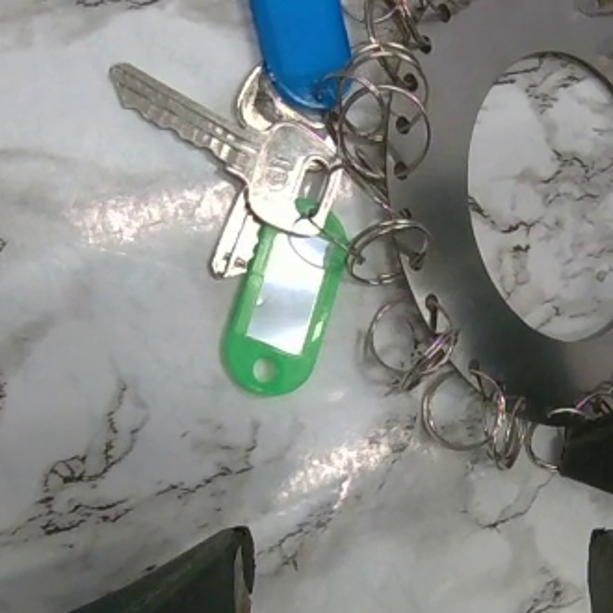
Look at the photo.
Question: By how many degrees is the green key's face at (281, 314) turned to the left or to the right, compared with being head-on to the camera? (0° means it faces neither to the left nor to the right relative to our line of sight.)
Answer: 21° to the right

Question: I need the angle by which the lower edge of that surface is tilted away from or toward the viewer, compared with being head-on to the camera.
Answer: 2° toward the viewer

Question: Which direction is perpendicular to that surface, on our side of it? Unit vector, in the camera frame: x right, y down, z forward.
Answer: (0.39, -0.04, -0.92)

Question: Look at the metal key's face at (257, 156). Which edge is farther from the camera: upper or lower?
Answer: The upper edge

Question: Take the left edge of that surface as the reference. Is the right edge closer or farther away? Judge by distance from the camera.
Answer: Farther away

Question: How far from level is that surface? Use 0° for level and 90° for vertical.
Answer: 4°

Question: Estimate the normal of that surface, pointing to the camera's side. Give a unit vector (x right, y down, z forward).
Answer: (0.43, -0.12, -0.90)

